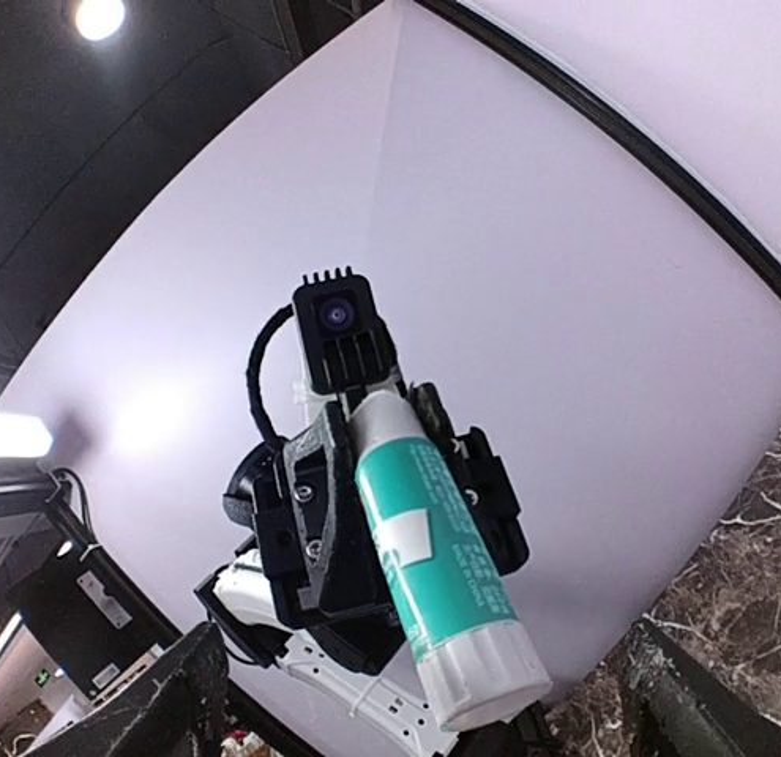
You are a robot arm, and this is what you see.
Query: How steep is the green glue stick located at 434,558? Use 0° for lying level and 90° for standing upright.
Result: 45°
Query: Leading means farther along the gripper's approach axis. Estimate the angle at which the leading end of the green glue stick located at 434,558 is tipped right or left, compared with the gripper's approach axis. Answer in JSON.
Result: {"direction": "left", "degrees": 19}
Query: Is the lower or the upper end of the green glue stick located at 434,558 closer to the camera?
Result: Lower
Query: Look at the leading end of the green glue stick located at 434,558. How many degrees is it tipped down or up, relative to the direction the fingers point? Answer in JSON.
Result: {"direction": "up", "degrees": 16}
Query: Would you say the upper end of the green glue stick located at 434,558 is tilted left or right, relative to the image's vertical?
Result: Left
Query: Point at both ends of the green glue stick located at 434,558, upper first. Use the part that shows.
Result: 370,393 and 501,722
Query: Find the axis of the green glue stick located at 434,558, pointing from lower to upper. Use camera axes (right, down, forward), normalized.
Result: [-0.27, -0.63, 0.73]
